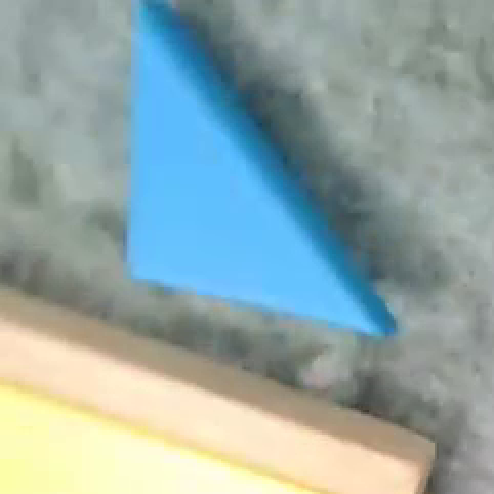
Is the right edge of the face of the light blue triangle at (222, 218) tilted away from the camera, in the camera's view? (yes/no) no
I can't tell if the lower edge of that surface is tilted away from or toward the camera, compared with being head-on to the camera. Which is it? away from the camera
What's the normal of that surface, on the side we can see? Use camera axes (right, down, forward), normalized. [-0.38, 0.19, -0.90]
